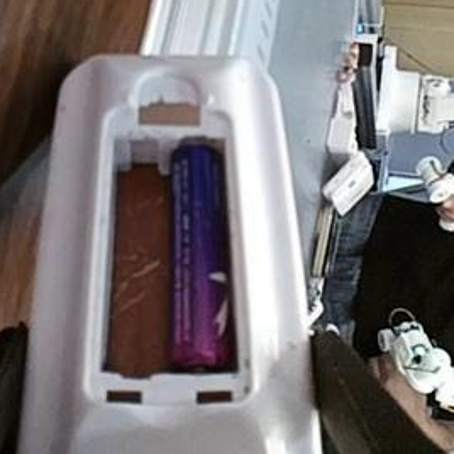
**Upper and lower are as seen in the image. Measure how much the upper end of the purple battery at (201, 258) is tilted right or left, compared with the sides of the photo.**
0 degrees

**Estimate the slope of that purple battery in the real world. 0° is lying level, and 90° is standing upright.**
18 degrees

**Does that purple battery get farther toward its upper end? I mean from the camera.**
yes

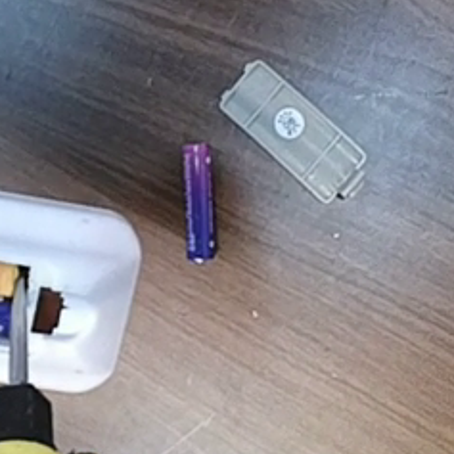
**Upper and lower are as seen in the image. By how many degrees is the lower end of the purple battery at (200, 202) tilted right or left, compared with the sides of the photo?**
right by 3 degrees

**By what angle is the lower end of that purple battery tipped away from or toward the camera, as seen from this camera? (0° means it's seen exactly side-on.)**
away from the camera by 2 degrees

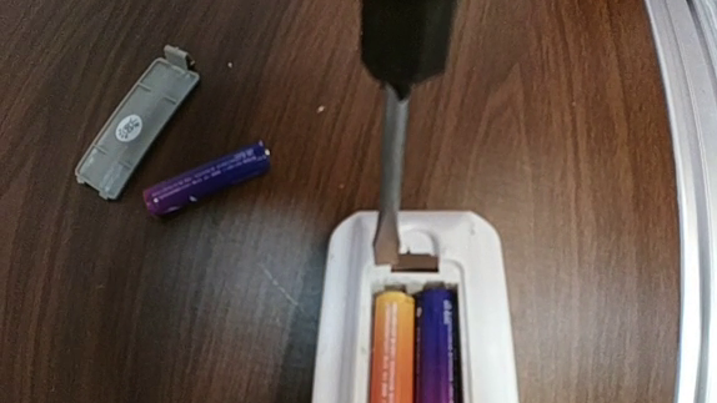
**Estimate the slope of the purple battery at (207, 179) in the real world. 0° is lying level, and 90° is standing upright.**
0 degrees

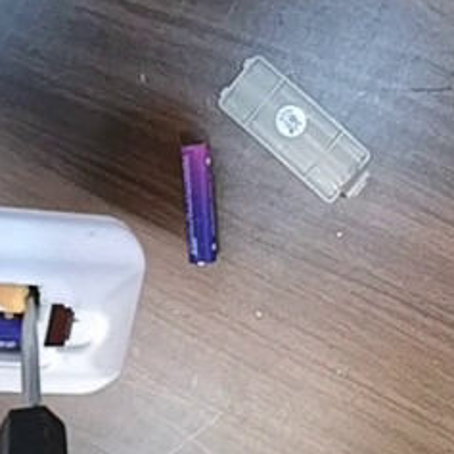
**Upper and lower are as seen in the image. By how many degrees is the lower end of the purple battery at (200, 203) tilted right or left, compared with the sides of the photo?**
right by 5 degrees

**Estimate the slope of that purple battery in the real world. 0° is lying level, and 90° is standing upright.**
2 degrees

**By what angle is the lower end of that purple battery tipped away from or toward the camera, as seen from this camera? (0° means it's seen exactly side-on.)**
away from the camera by 7 degrees

